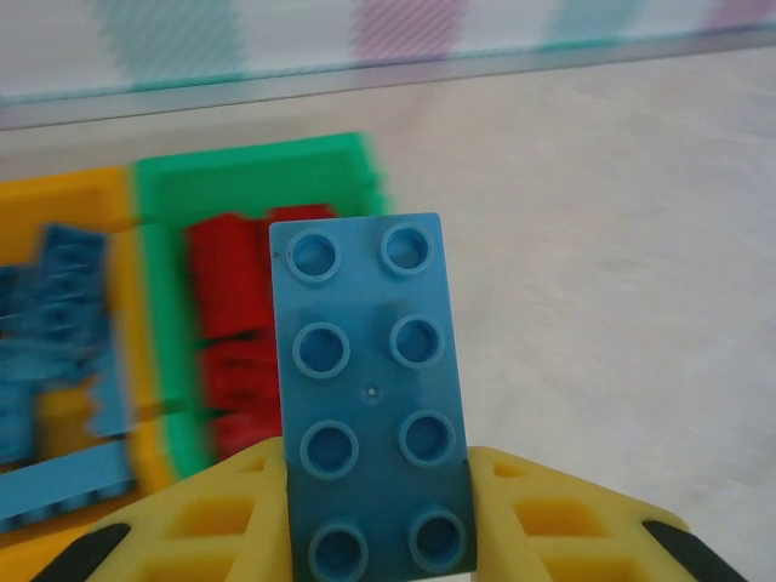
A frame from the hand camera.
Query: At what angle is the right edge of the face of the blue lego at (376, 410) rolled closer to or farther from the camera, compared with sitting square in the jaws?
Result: 5 deg farther from the camera.
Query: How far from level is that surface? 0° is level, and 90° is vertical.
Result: 13 deg.
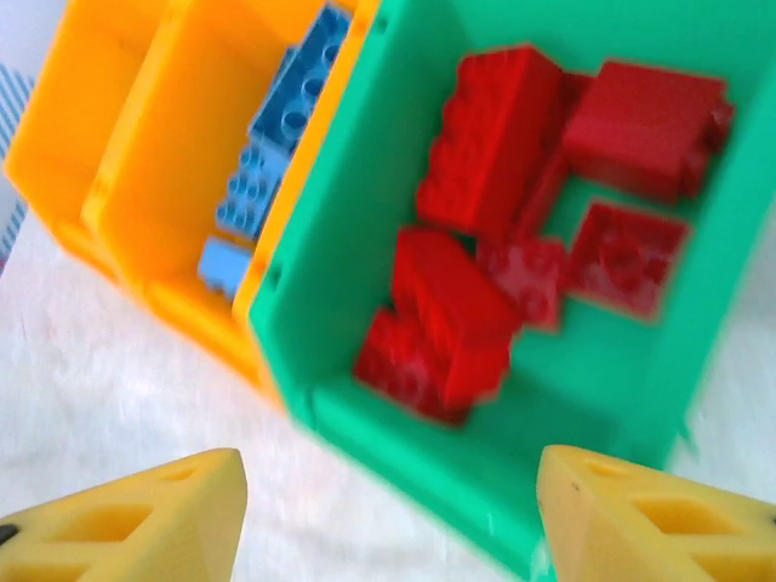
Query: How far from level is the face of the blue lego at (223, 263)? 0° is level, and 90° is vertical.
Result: 0 deg.
